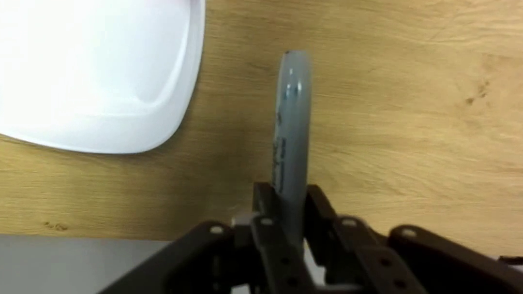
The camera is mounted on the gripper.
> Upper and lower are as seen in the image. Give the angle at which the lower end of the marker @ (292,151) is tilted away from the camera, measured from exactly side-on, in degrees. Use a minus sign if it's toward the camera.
1
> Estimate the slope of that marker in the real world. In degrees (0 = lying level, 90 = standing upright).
25 degrees
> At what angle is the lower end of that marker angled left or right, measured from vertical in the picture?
Left by 1 degree
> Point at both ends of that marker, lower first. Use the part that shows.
(291,248) and (294,50)
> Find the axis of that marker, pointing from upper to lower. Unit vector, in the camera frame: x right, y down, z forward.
[0.00, 1.00, 0.01]
